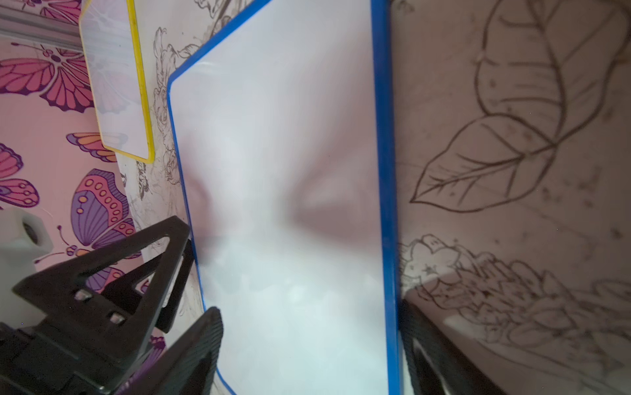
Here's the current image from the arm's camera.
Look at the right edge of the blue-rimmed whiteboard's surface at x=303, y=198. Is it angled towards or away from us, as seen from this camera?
towards us
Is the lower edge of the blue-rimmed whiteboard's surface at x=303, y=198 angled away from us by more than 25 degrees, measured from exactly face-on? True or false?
false
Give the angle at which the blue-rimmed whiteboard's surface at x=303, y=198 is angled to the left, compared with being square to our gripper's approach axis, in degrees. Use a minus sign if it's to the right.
39
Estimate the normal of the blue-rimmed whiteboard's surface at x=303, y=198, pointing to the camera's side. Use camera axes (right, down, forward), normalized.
(-0.61, 0.20, -0.77)
